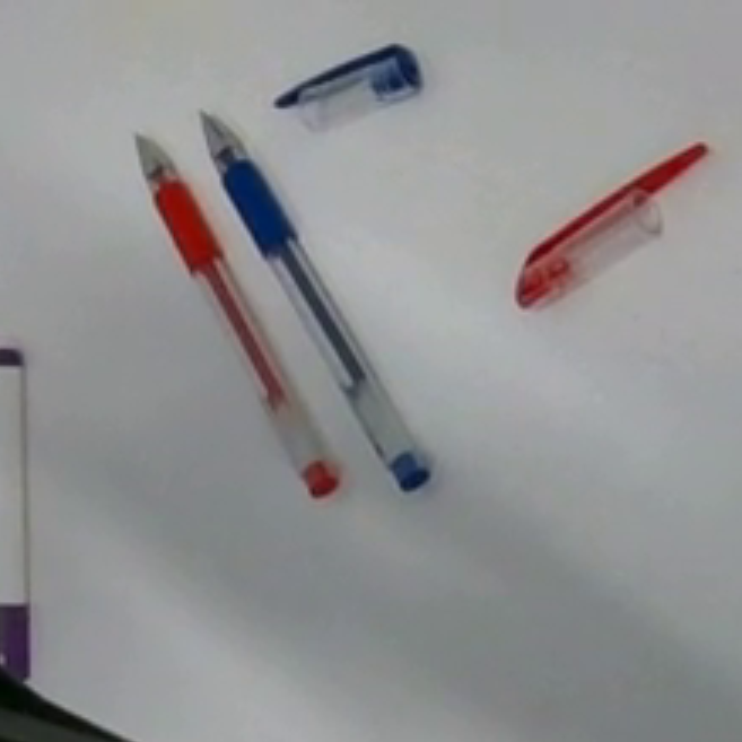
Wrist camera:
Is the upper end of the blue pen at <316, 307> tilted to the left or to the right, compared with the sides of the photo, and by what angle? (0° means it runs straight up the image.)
to the left by 30°
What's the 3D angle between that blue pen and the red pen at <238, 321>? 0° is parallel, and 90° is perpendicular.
1°
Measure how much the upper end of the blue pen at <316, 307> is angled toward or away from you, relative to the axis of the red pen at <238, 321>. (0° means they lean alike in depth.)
away from me by 1°
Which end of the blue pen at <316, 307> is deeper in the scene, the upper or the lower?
the upper end
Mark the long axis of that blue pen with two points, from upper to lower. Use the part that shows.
<206, 113> and <419, 488>
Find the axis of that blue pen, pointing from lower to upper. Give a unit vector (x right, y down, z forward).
(-0.47, -0.77, 0.45)
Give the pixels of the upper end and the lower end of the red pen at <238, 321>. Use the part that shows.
<139, 135> and <330, 494>
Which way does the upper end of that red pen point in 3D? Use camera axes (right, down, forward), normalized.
(-0.46, -0.78, 0.43)
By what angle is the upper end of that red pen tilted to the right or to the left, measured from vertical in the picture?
to the left by 28°
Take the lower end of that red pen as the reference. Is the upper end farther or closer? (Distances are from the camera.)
farther
